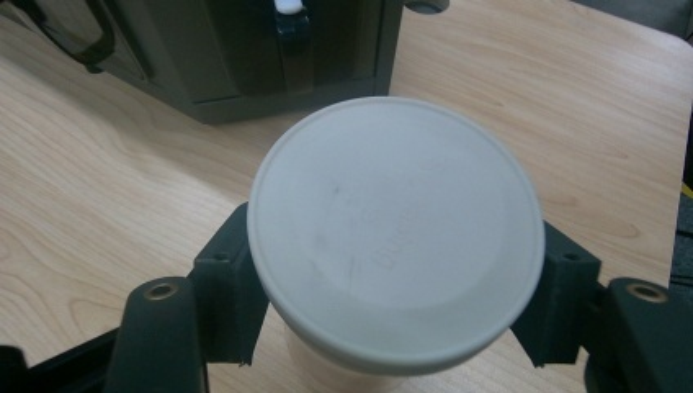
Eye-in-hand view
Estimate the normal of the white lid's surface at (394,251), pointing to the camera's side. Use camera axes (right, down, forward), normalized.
(0.03, -0.51, -0.86)
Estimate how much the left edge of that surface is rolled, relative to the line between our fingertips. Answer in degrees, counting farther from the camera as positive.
-1
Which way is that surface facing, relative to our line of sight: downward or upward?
up
